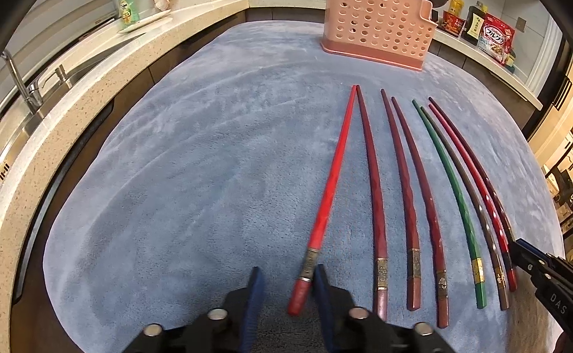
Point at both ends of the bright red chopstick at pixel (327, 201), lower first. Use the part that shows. (292, 316) and (354, 85)
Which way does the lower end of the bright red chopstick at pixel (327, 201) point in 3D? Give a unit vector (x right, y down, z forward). [-0.31, 0.76, -0.57]
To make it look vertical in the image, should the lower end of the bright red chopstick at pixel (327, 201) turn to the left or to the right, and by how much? turn it right by 15 degrees
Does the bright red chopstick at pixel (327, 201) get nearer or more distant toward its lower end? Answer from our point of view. nearer
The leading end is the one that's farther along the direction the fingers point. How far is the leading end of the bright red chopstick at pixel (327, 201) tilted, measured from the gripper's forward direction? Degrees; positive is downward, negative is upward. -48
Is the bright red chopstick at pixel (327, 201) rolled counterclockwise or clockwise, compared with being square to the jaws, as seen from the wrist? CW
